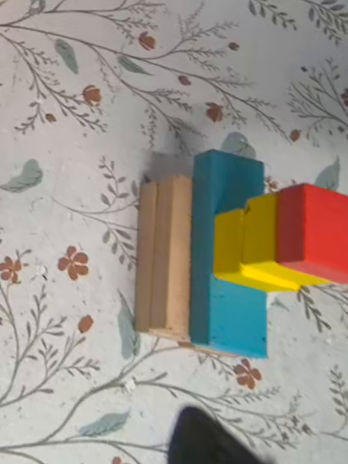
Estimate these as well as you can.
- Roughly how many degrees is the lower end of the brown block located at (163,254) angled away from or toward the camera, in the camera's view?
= 13° toward the camera
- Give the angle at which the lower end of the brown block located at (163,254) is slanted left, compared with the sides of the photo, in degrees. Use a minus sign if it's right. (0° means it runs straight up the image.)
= 2
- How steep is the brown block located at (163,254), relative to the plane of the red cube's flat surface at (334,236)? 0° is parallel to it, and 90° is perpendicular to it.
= 2°
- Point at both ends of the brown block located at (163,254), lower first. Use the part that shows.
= (160,337) and (165,174)
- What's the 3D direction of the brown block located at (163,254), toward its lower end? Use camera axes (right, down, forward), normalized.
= [-0.06, 0.97, -0.25]
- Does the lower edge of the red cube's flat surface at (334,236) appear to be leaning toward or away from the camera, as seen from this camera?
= toward the camera
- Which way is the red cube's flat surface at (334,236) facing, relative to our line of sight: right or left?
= right
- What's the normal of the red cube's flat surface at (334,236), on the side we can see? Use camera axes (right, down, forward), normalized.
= [0.55, -0.14, -0.82]
